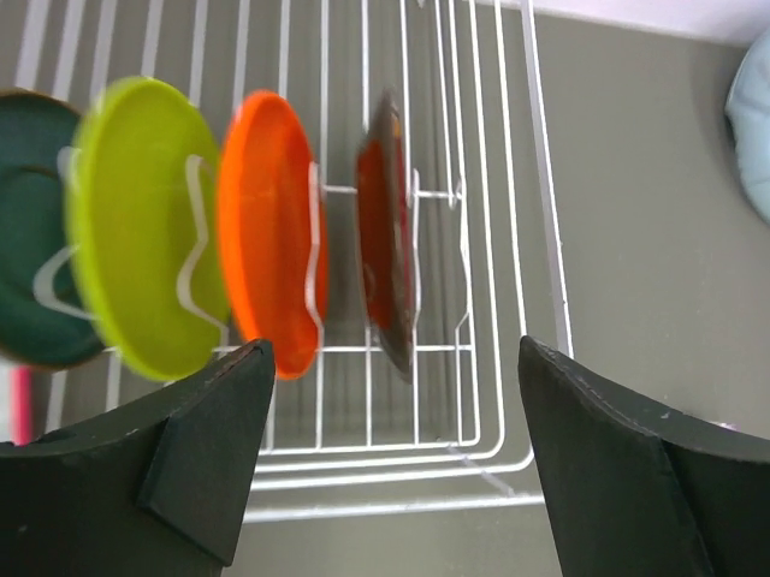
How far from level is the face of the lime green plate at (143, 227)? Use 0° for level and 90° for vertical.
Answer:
72 deg
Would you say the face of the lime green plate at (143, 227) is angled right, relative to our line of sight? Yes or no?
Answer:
Yes
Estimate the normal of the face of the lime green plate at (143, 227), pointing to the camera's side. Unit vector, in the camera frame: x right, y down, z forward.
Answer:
(0.99, -0.06, -0.11)
